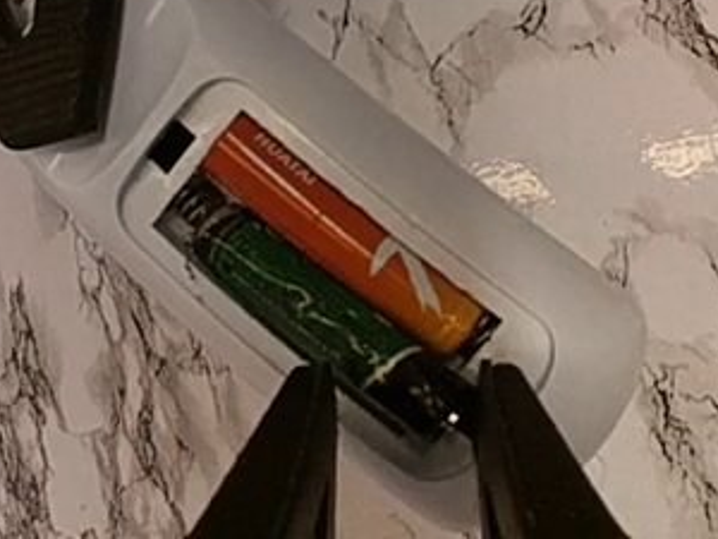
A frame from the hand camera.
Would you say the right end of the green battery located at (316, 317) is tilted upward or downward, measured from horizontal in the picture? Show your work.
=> Ends: right (465, 428); left (174, 199)
Result: downward
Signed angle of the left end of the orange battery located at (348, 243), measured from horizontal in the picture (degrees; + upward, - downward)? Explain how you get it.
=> Ends: left (218, 138); right (482, 343)
Result: 38
